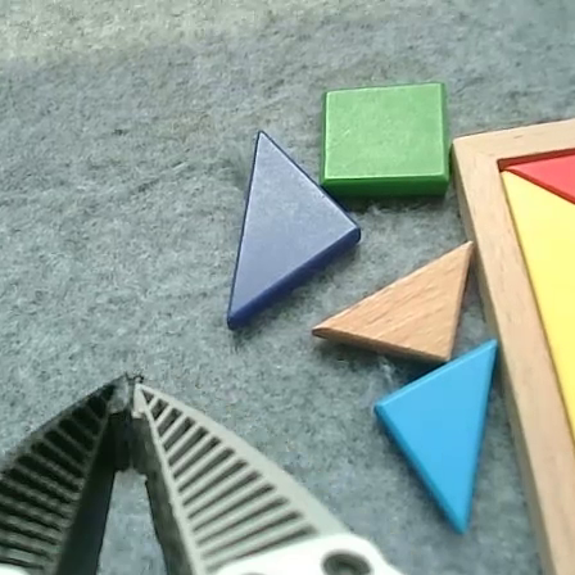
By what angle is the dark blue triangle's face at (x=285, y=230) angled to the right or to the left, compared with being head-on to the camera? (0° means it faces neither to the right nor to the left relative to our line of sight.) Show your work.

Normal (right, down, forward): [-0.07, -0.38, -0.92]
Result: 5 degrees left

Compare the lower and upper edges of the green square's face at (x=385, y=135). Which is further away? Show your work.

Normal (right, down, forward): [-0.09, -0.39, -0.92]
Result: upper

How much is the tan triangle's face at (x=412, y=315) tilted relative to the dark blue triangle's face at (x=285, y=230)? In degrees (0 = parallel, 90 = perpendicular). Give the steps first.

Normal (right, down, forward): [-0.07, -0.38, -0.92]
Other normal: [-0.07, -0.38, -0.92]
Result: 0 degrees

